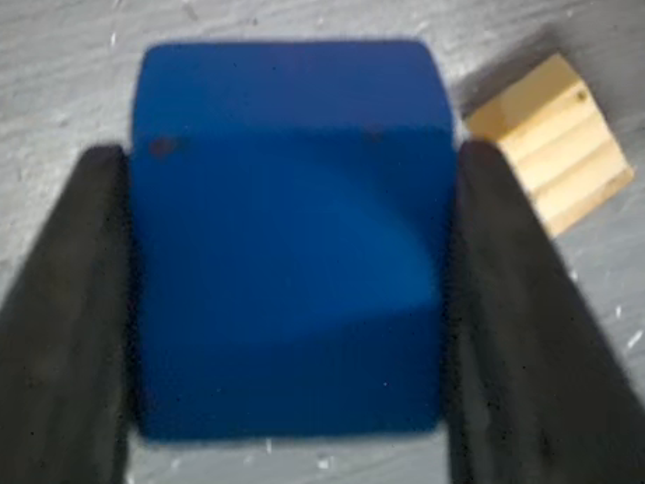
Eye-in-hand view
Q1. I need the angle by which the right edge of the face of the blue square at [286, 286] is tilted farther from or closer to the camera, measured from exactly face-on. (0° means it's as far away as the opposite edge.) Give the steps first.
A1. Normal (right, down, forward): x=0.04, y=0.49, z=-0.87
Result: 1° farther

